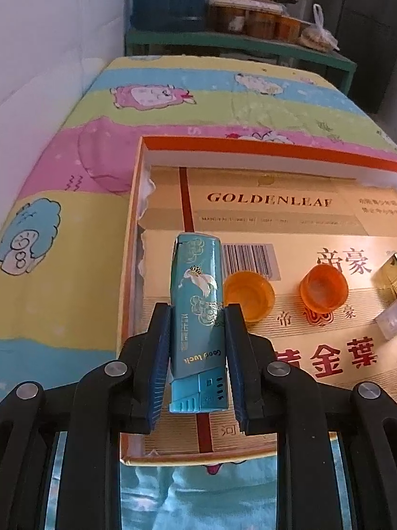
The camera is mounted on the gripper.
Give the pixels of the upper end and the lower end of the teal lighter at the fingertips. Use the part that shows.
(196, 232) and (200, 412)
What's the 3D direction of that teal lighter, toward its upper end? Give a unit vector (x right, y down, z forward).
[-0.02, -0.87, 0.49]
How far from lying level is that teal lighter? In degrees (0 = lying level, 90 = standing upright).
8°
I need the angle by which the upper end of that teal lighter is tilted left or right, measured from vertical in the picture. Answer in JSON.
{"direction": "left", "degrees": 1}
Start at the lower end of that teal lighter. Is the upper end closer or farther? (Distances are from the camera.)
farther
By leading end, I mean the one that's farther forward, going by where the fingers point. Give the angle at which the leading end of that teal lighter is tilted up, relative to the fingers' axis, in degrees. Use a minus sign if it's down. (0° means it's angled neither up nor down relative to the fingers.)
40
